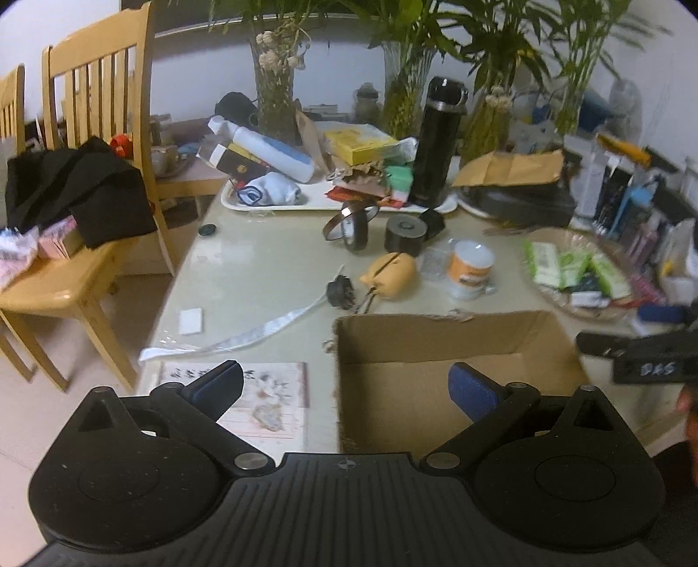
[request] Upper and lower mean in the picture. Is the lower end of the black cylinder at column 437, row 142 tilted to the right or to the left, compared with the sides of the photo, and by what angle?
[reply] 13 degrees left
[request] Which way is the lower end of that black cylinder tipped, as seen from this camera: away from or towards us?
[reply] away
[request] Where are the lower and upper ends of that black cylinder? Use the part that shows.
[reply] column 421, row 206 and column 451, row 79
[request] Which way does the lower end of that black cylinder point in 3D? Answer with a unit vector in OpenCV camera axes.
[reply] (-0.09, 0.70, 0.71)
